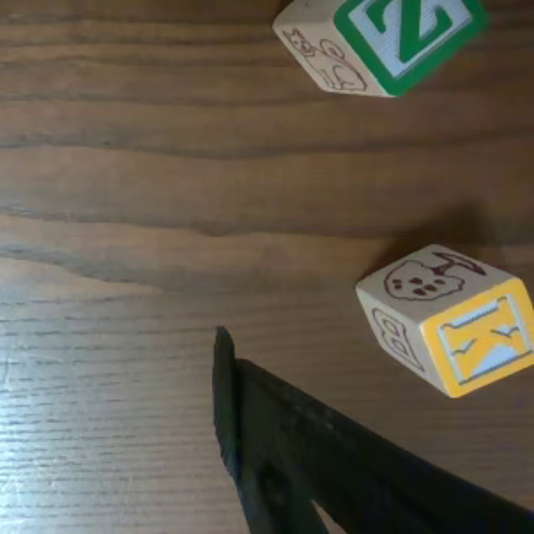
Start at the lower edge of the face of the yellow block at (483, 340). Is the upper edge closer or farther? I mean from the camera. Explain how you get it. Normal (right, down, forward): x=0.44, y=0.34, z=-0.83
Result: Closer.
